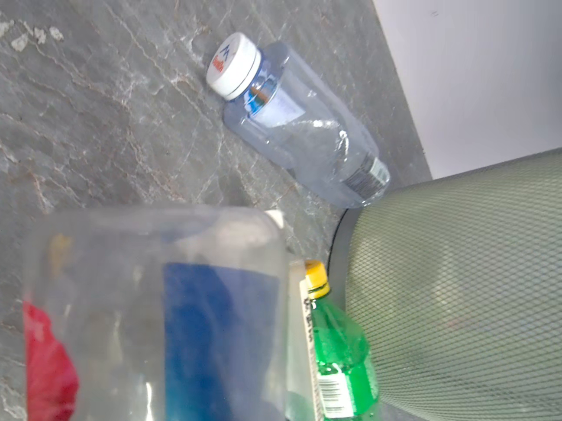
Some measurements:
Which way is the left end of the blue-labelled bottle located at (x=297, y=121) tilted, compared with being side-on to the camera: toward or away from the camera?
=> Toward
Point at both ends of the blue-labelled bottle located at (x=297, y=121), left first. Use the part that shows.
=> (x=219, y=47) and (x=377, y=199)
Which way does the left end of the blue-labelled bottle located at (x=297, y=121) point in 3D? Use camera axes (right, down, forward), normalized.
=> [-0.61, -0.46, -0.65]
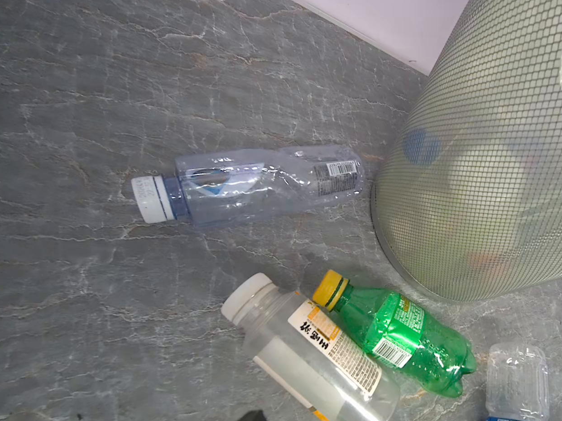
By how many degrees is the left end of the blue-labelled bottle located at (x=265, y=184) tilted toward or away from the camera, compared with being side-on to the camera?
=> 13° toward
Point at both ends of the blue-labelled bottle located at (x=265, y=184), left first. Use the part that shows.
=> (x=136, y=201) and (x=365, y=171)
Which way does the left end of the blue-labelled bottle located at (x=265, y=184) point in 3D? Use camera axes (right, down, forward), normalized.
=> [-0.95, 0.20, -0.22]
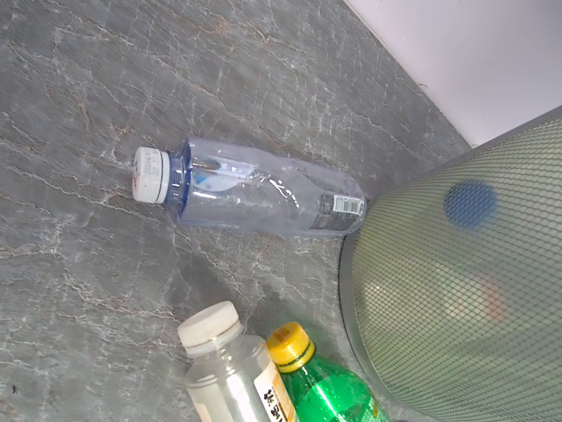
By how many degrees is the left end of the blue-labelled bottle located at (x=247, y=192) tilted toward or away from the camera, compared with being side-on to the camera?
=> 28° toward
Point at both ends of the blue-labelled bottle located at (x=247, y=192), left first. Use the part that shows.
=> (x=133, y=171) and (x=365, y=213)
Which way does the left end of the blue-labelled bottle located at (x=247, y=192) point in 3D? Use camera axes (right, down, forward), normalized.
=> [-0.85, -0.14, -0.51]
